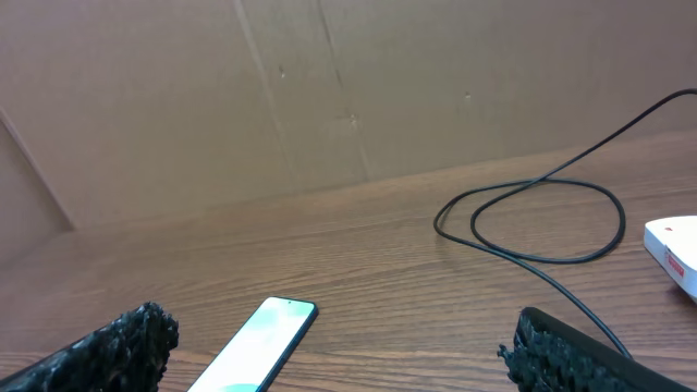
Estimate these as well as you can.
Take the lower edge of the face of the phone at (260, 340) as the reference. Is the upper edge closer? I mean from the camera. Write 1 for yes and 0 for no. 0
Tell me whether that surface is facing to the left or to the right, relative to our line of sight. left
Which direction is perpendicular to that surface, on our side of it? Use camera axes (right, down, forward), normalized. x=-0.30, y=-0.86, z=-0.41
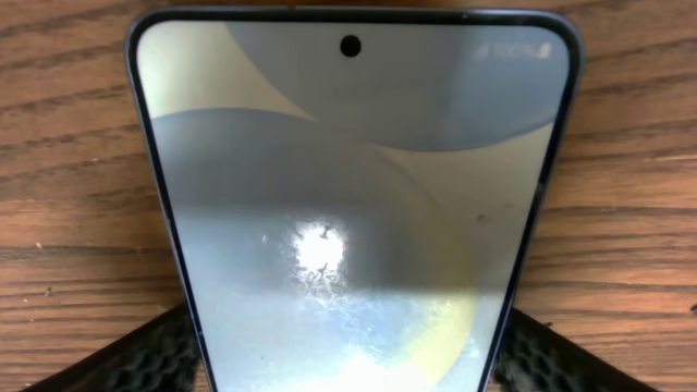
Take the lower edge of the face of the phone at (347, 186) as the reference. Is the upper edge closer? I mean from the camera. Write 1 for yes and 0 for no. 1
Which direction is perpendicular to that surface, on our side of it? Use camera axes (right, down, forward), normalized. x=-0.03, y=0.44, z=-0.90
